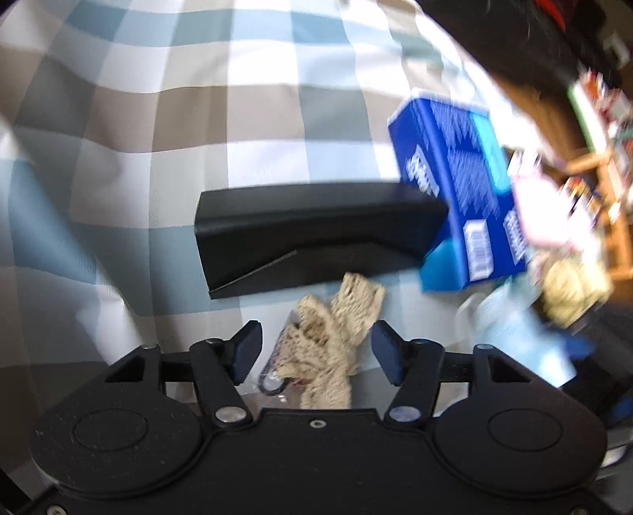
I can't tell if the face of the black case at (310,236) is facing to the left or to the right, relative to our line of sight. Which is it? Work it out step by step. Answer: Normal (right, down, forward): x=0.28, y=0.70, z=-0.66
Result: right
